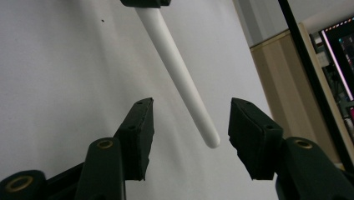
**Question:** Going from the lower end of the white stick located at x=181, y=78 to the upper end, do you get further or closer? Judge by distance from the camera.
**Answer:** Closer

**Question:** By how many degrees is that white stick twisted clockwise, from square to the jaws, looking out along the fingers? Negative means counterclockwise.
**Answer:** -27

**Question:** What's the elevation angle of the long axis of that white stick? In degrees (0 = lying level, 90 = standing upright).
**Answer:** 7°

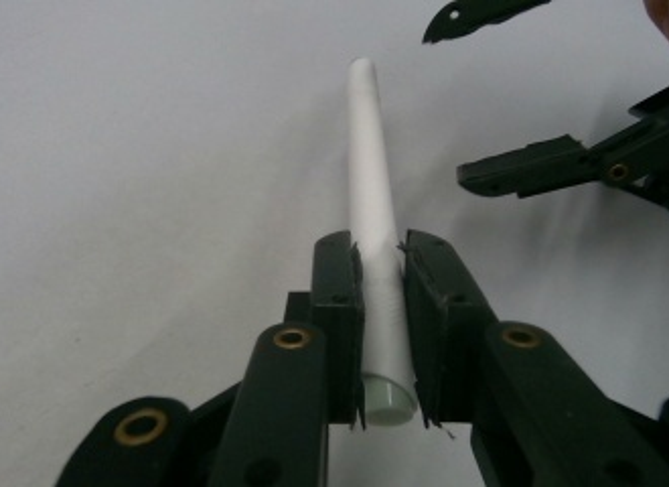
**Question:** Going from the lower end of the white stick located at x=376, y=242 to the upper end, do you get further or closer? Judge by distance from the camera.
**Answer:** Further

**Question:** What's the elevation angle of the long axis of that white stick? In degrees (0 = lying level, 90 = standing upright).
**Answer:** 5°

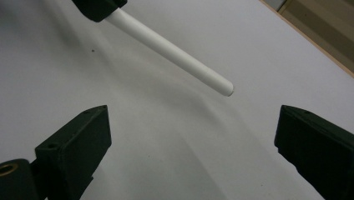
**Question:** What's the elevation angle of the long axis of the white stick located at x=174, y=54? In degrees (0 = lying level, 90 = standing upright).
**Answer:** 8°

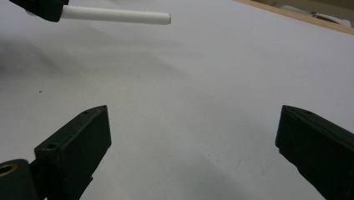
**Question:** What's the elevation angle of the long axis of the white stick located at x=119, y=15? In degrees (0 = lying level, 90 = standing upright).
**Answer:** 4°

